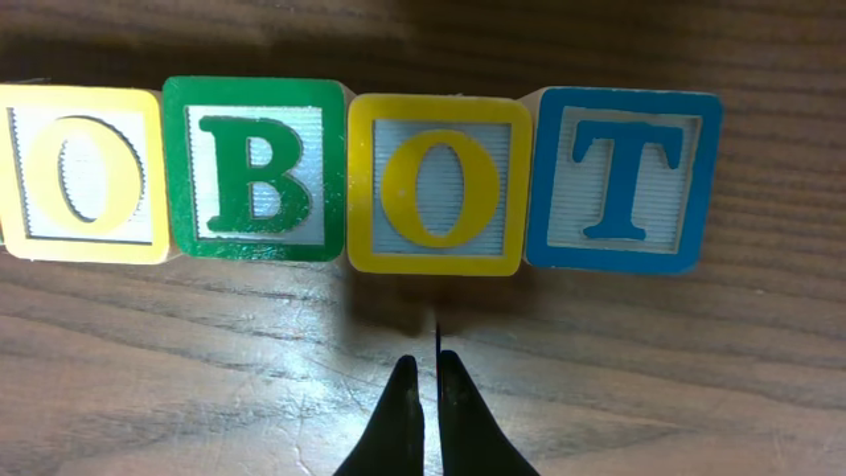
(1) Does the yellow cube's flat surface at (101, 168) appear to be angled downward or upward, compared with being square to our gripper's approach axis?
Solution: up
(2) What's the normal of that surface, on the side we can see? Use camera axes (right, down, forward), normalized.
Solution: [0.01, 0.22, -0.98]
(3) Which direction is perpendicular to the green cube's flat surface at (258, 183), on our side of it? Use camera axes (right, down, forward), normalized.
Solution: [-0.01, 0.21, -0.98]
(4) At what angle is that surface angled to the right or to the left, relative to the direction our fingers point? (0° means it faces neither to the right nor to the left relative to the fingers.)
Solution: 1 degree left
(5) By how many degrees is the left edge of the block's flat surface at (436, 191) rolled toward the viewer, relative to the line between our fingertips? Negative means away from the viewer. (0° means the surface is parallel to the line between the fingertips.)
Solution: -1
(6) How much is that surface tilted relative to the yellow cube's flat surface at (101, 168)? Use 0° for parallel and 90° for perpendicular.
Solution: 2 degrees
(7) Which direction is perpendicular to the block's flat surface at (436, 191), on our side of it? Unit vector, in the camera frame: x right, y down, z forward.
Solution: [-0.02, 0.22, -0.97]
